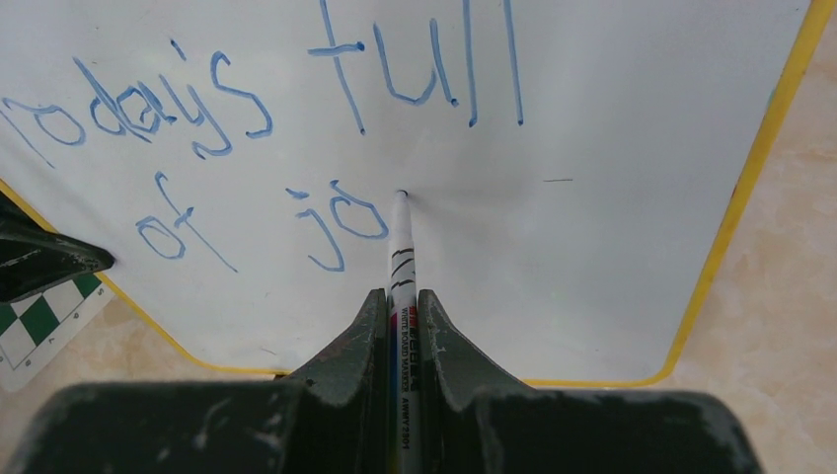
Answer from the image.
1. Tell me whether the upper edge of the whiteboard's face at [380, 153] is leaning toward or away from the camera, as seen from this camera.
Toward
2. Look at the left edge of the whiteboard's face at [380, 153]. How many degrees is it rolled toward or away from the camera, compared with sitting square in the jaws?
Away by 8°
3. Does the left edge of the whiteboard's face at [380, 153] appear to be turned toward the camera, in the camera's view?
No
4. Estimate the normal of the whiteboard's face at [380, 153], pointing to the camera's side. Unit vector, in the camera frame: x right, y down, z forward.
x=-0.13, y=0.70, z=-0.70
